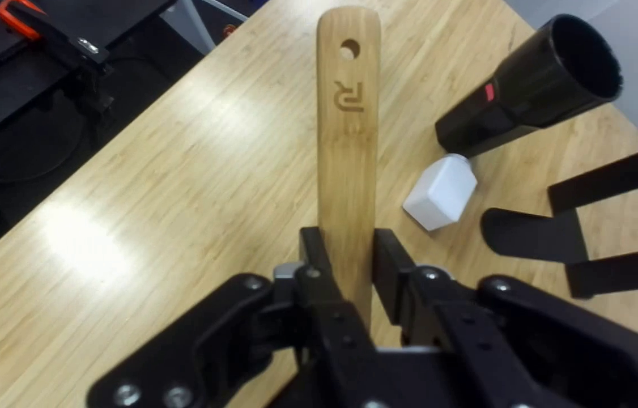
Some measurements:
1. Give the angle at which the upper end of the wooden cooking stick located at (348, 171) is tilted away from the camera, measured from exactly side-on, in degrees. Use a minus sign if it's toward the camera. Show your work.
Ends: upper (347, 6); lower (350, 326)
Axis, lower to upper (right, down, forward): x=-0.02, y=-0.99, z=-0.17
Result: -6
